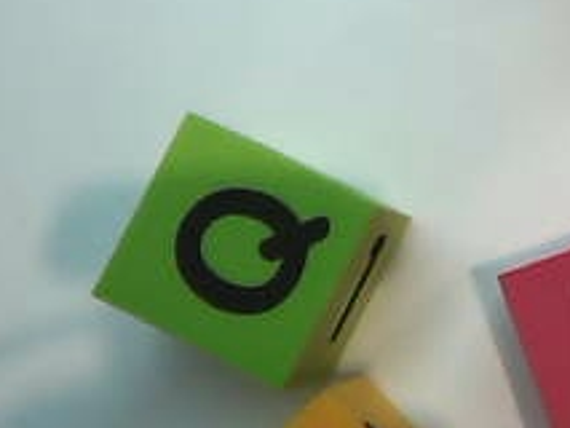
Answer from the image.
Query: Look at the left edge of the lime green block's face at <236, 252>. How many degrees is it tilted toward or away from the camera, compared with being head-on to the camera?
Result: Away by 17°.
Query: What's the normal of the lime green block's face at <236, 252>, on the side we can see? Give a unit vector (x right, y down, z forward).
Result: x=-0.26, y=-0.05, z=-0.97
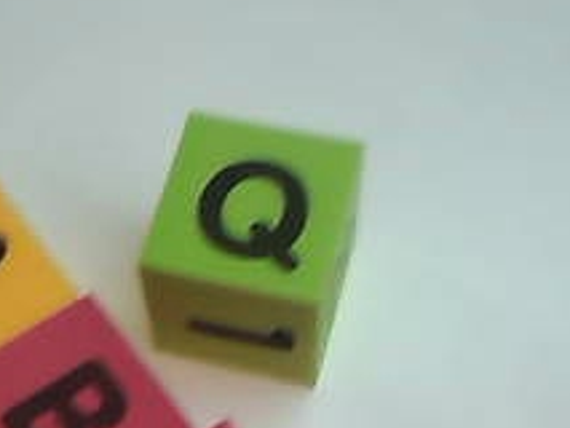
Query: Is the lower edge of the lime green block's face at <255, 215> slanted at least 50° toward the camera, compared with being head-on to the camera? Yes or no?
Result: No.
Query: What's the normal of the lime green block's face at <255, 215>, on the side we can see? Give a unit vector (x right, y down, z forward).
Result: x=-0.01, y=-0.54, z=-0.84
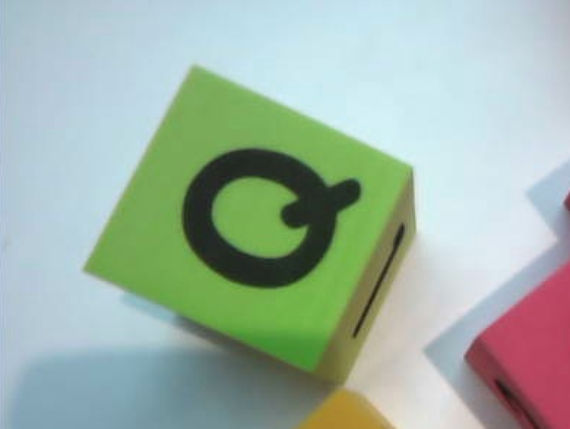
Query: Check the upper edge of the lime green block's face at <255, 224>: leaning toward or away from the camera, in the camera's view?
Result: Away.
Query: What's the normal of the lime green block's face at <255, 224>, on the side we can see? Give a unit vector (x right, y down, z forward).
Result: x=-0.19, y=-0.27, z=-0.94
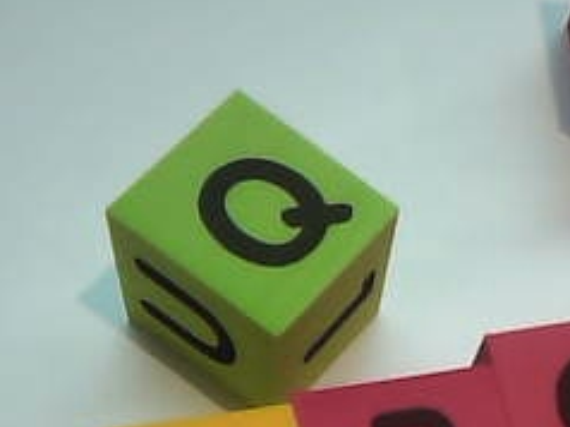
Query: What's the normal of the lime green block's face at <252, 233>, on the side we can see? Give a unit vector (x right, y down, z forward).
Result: x=0.05, y=-0.57, z=-0.82
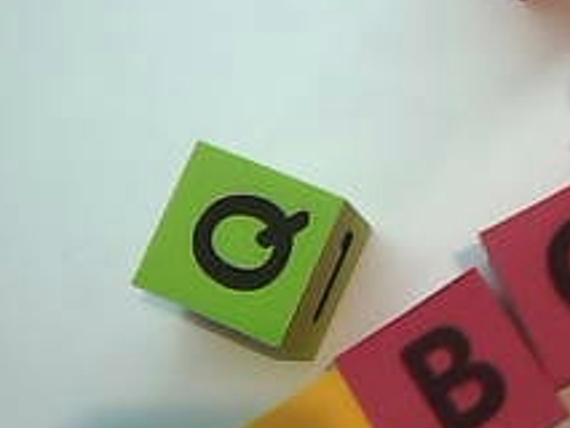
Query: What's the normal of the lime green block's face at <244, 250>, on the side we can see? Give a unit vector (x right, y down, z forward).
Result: x=-0.23, y=-0.18, z=-0.96
